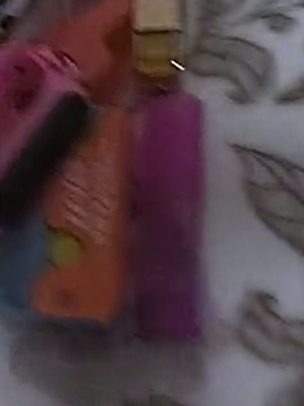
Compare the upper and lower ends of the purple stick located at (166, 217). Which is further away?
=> Upper.
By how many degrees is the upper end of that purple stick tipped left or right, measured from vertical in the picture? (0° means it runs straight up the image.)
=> 0 degrees.
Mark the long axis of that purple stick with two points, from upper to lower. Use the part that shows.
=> (167, 89) and (168, 344)
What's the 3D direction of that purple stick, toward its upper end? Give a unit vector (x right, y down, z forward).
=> (0.01, -0.95, 0.33)
